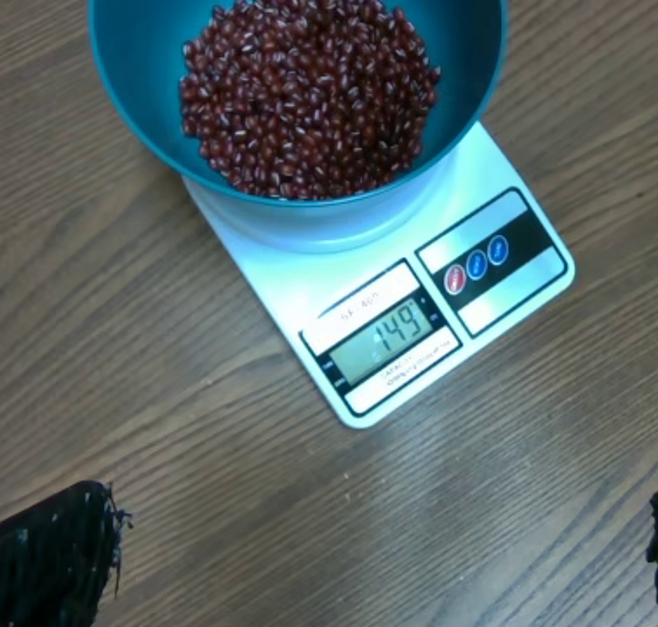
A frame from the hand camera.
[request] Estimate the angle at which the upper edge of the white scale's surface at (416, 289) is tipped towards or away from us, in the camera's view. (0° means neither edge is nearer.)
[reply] 6° away from us
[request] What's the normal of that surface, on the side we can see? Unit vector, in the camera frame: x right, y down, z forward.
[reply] (0.02, -0.06, -1.00)
